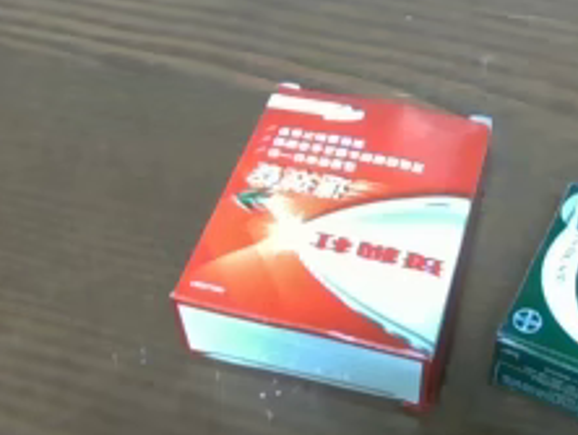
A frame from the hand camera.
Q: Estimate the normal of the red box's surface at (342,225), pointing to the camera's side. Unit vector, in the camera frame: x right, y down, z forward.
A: (-0.07, -0.63, -0.77)
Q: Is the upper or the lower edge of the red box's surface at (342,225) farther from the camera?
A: upper
